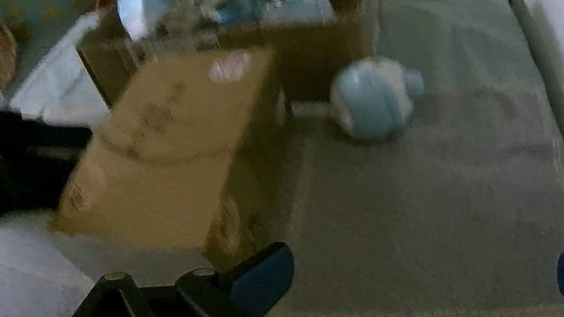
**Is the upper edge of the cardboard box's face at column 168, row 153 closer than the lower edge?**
no

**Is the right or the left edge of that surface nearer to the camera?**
the right edge

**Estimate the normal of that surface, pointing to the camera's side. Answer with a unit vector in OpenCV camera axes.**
x=-0.21, y=-0.66, z=-0.72

